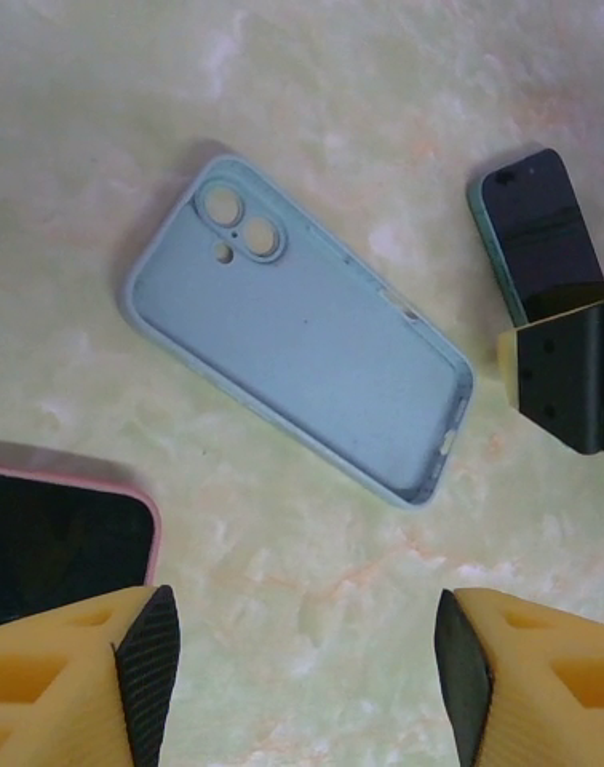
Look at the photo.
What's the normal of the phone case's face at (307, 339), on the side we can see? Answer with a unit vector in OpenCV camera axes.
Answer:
x=0.52, y=-0.09, z=-0.85
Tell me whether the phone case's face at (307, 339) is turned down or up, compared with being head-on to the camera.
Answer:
up
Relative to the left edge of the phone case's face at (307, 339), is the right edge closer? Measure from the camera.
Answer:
no
